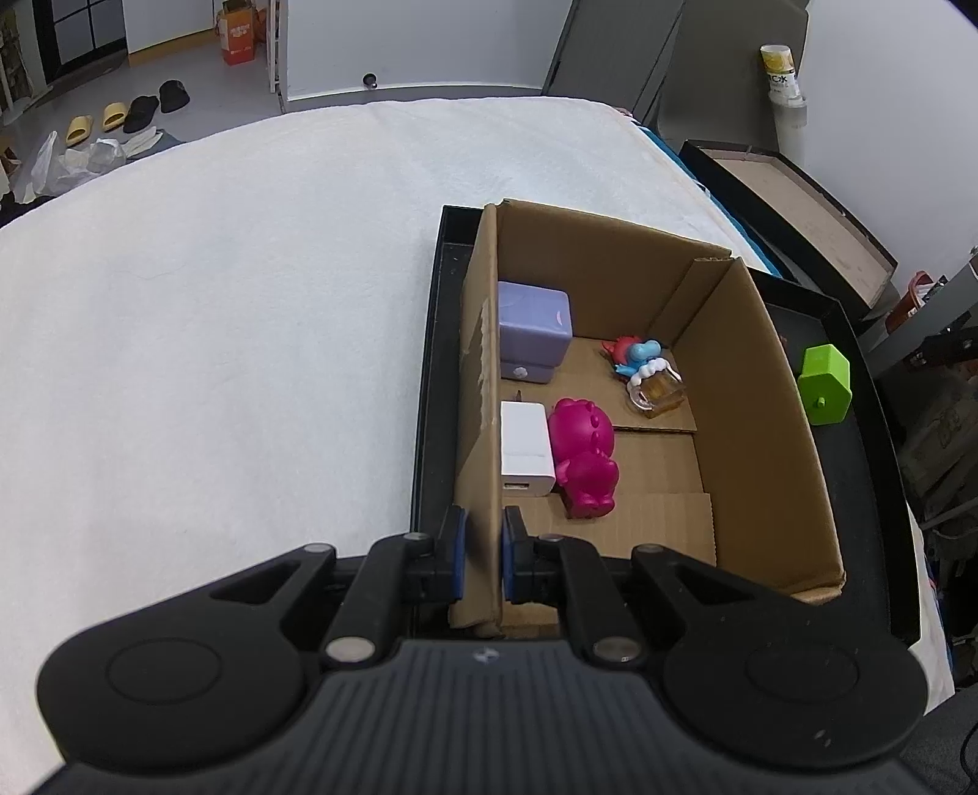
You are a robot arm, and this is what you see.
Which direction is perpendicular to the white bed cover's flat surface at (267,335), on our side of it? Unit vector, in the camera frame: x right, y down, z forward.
x=0.19, y=-0.48, z=-0.85
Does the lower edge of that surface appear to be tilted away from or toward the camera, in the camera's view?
toward
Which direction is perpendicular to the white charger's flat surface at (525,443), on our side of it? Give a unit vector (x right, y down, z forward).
x=0.20, y=-0.62, z=-0.76
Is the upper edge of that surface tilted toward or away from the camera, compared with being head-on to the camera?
away
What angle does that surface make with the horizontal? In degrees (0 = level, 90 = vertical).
10°
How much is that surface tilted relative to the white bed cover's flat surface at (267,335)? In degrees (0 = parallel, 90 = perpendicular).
10°
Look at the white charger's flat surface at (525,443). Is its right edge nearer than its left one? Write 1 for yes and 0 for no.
0
